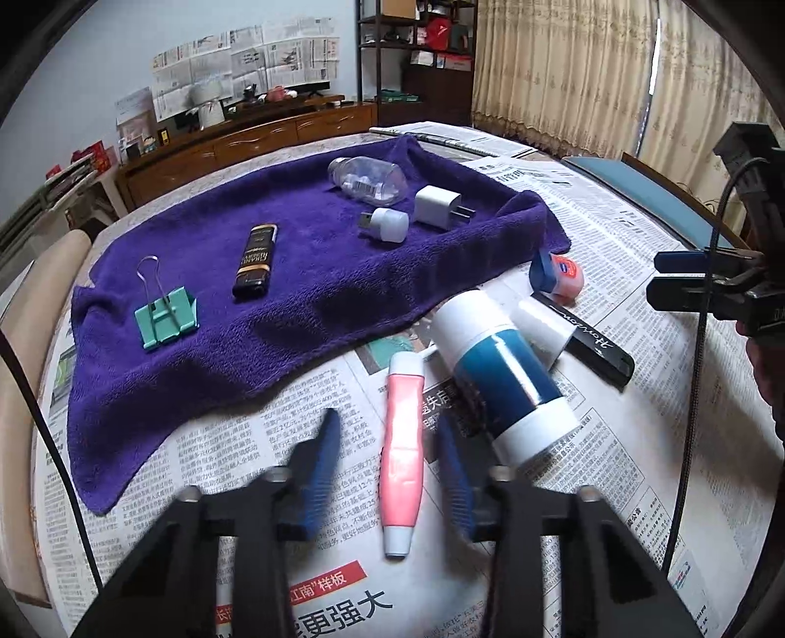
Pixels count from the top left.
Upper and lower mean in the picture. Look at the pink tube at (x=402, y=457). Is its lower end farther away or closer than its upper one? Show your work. Ends: lower (x=395, y=560); upper (x=407, y=352)
Axis, upper to lower (right, down, forward): (-0.07, 0.75, -0.66)
Result: closer
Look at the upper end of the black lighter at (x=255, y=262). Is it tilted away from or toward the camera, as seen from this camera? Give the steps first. Ends: upper (x=265, y=221); lower (x=248, y=302)
Axis, lower to upper (right, down, forward): (-0.20, -0.75, 0.64)
Result: away
